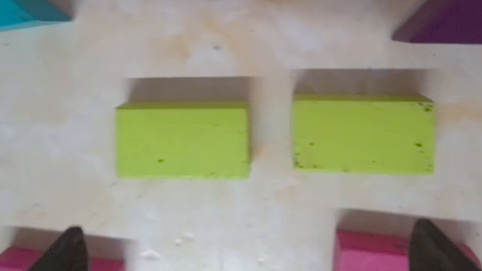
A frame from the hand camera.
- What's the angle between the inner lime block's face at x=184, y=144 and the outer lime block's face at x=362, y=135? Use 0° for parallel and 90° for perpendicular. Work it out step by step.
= Normal (right, down, forward): [-0.07, 0.22, -0.97]
Other normal: [-0.07, 0.23, -0.97]
Result: 0 deg
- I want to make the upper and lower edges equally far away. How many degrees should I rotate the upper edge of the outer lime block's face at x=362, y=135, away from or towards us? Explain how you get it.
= Normal (right, down, forward): [-0.07, 0.23, -0.97]
Result: Turn it 13 deg away from us
